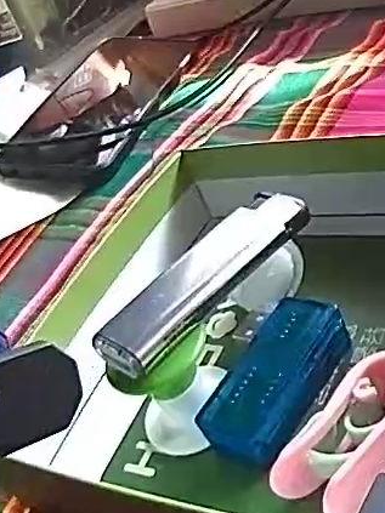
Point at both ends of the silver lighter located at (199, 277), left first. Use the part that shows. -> (106, 365) and (296, 192)
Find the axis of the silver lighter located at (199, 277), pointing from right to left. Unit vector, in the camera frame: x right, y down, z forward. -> (-0.68, 0.57, -0.45)
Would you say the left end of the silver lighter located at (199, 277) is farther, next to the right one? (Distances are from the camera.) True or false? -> False
